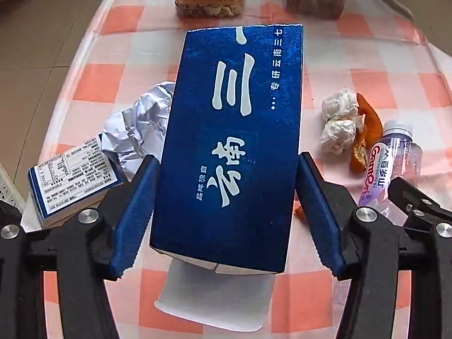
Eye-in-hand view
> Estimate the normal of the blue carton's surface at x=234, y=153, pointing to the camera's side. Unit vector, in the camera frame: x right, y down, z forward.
x=-0.21, y=-0.07, z=-0.98
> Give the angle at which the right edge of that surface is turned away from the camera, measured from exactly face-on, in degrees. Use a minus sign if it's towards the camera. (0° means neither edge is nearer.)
-10
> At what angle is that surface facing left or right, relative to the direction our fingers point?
15° left
